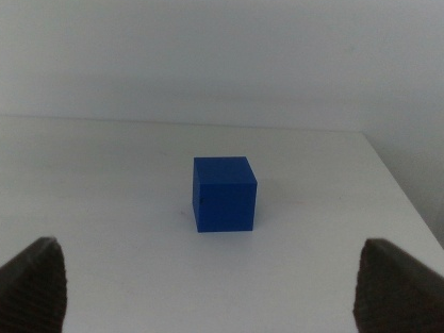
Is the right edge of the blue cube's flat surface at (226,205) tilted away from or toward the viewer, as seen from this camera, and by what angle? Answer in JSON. {"direction": "away", "degrees": 11}
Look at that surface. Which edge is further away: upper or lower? The lower edge.
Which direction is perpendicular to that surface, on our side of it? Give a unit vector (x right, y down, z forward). [0.15, 0.52, -0.84]
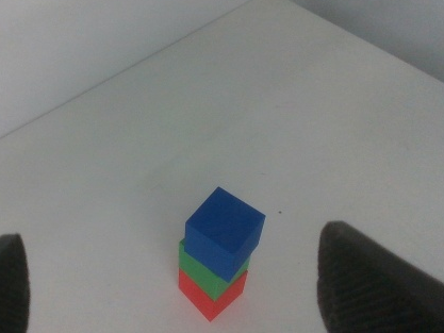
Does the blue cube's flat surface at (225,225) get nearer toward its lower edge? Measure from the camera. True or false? True.
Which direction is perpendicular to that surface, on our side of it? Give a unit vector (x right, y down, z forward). [0.00, -0.59, -0.81]
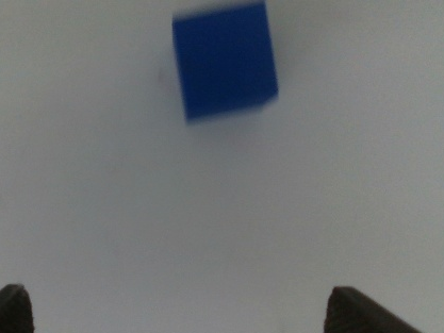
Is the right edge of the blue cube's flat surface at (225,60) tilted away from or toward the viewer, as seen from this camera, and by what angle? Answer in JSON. {"direction": "away", "degrees": 6}
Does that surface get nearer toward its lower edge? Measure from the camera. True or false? True.
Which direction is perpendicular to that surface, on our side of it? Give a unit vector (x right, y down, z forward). [0.09, -0.08, -0.99]
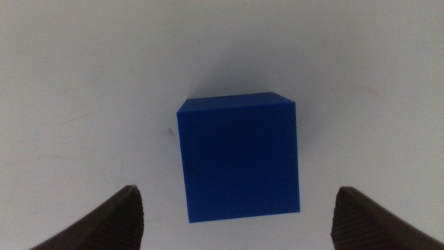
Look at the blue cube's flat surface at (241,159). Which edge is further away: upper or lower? The lower edge.
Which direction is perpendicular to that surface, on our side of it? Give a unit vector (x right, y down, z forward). [0.04, 0.13, -0.99]
